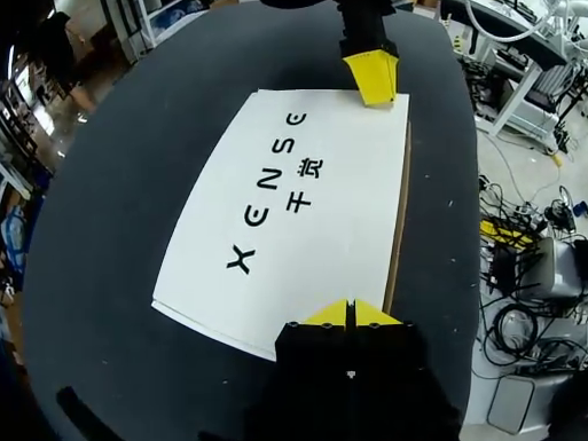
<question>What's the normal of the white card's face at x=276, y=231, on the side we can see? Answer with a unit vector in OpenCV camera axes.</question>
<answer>(-0.25, -0.37, -0.89)</answer>
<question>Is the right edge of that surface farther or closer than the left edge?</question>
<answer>closer</answer>
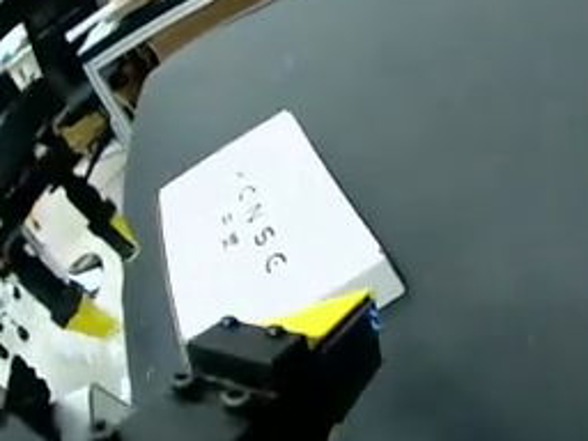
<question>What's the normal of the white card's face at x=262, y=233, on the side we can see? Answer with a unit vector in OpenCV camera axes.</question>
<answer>(-0.42, -0.64, -0.65)</answer>
